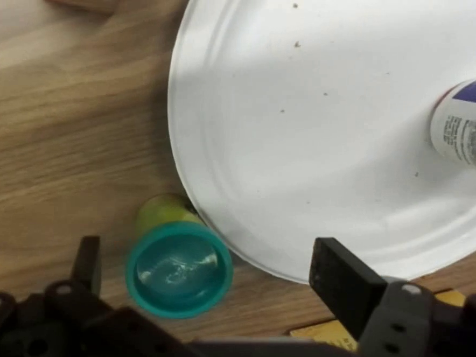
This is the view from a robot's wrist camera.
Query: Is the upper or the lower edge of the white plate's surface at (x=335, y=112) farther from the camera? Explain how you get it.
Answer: Normal (right, down, forward): [0.27, 0.33, -0.90]
Result: lower
